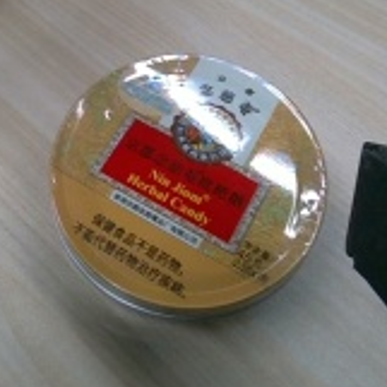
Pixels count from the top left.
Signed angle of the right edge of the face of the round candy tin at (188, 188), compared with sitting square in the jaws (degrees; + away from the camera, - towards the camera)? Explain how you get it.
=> Normal (right, down, forward): (0.11, -0.35, -0.93)
Line between the fingertips: (0.99, 0.00, 0.17)
Result: -3
